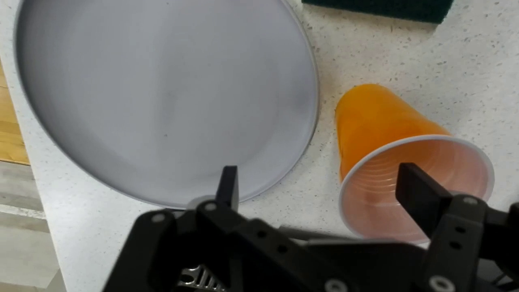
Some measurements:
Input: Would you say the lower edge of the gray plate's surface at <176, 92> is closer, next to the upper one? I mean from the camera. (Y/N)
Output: N
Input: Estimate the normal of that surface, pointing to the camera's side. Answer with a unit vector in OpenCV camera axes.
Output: [-0.02, 0.53, -0.85]
